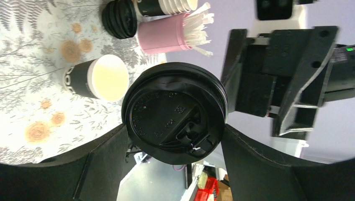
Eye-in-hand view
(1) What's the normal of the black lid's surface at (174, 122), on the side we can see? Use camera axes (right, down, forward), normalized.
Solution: x=-0.09, y=0.34, z=-0.94
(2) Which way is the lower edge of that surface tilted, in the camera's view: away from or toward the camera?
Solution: Away
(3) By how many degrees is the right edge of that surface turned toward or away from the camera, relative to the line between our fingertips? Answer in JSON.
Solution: {"direction": "toward", "degrees": 5}
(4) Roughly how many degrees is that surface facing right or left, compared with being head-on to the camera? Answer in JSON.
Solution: {"direction": "left", "degrees": 7}
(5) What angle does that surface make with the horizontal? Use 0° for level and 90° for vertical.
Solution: 69 degrees
